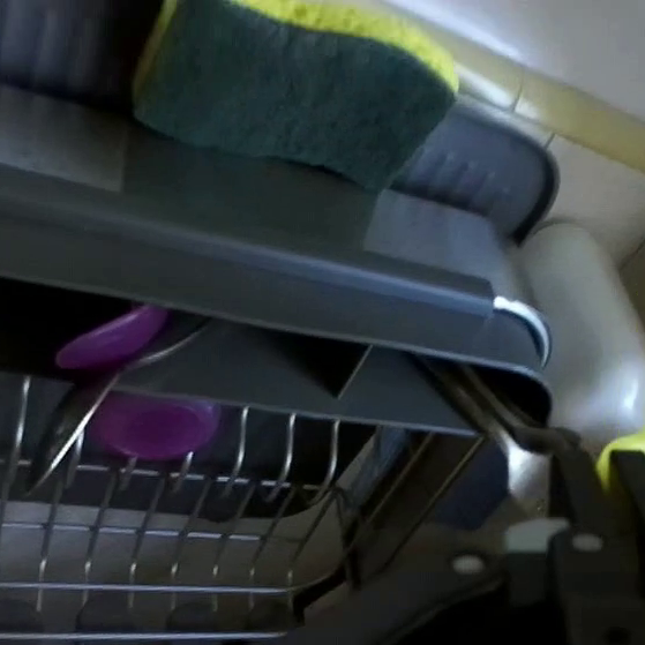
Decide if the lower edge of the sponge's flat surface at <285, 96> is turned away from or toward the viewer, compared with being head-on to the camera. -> away
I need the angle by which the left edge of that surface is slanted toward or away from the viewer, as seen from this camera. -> 2 degrees toward
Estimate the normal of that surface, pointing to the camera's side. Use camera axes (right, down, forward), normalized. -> (0.06, 0.84, -0.54)
